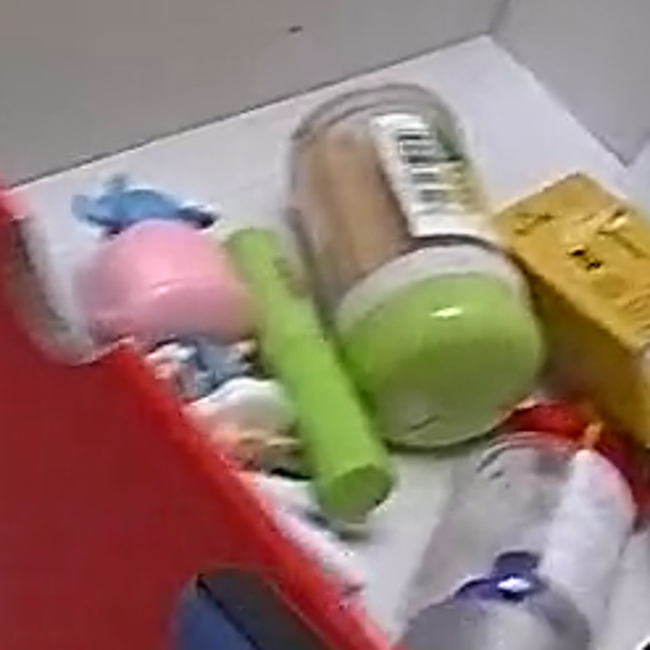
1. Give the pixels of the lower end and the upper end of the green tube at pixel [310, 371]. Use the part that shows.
[370, 517] and [247, 226]
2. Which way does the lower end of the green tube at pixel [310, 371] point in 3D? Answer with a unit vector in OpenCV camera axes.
x=0.32, y=0.70, z=-0.64
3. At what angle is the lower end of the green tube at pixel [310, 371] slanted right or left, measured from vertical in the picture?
23 degrees right
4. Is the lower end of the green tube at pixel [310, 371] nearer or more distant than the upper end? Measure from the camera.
nearer
